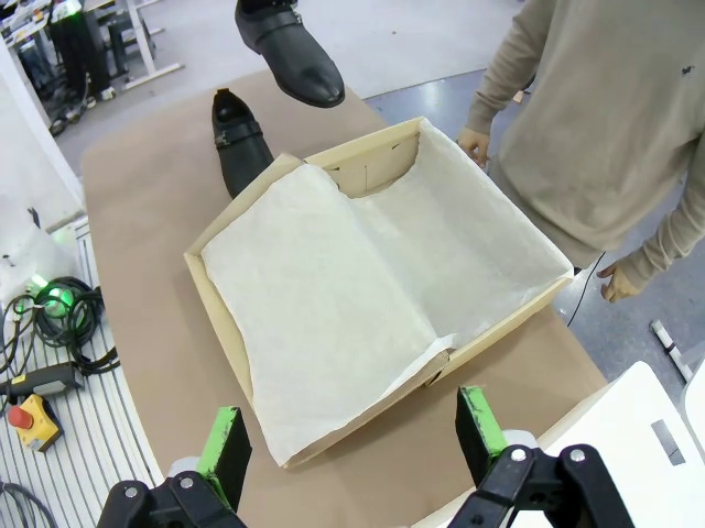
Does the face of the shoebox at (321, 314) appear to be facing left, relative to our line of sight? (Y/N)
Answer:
Y
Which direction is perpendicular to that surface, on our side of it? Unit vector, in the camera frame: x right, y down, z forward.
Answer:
x=-0.48, y=-0.19, z=-0.86
